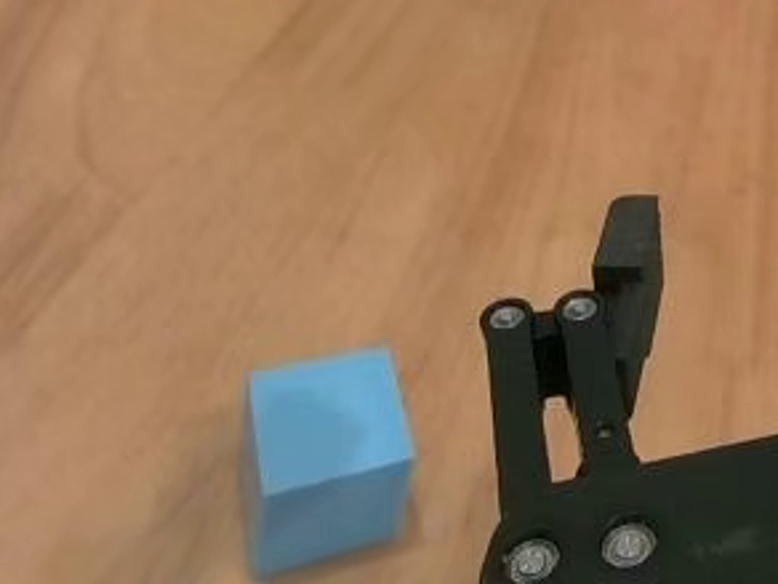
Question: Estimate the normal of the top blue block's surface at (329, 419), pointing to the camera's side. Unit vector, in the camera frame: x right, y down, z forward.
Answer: (0.09, -0.64, -0.76)

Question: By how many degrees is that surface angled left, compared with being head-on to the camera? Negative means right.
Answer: -4

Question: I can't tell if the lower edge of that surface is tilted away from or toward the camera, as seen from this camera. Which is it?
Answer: toward

